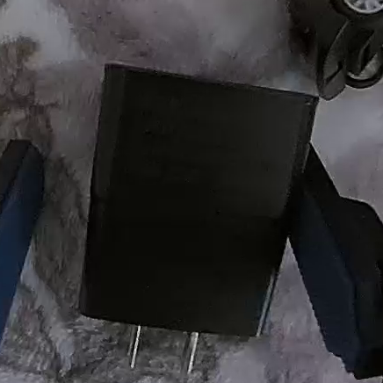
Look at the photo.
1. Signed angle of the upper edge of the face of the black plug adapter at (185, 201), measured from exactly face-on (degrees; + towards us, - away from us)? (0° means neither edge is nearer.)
13
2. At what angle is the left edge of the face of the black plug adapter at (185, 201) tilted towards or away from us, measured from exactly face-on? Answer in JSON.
{"direction": "towards", "degrees": 2}
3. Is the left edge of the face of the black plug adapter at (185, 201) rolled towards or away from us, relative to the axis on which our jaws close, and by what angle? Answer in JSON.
{"direction": "away", "degrees": 2}
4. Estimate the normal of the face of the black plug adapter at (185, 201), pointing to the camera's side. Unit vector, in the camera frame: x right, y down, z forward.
(0.04, 0.21, -0.98)
